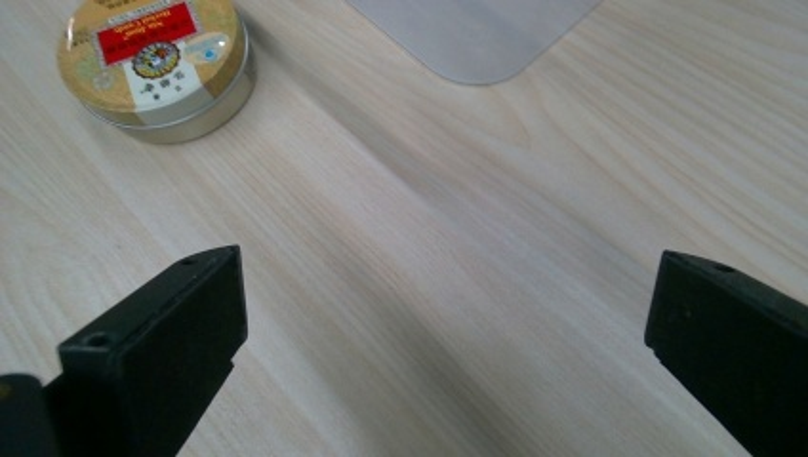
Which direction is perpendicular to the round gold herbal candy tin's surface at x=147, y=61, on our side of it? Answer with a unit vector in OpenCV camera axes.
(-0.01, -0.33, -0.94)
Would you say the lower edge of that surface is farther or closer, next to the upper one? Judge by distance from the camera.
closer
